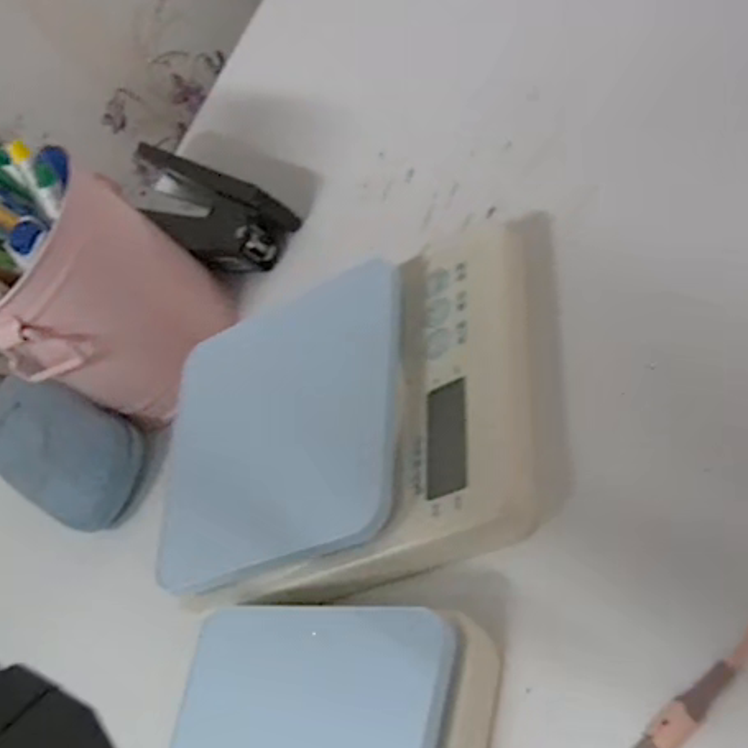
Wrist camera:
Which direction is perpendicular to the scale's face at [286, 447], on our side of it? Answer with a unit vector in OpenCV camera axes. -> x=-0.59, y=-0.47, z=-0.66
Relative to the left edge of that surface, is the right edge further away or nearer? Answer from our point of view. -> nearer
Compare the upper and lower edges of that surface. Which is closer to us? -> the lower edge
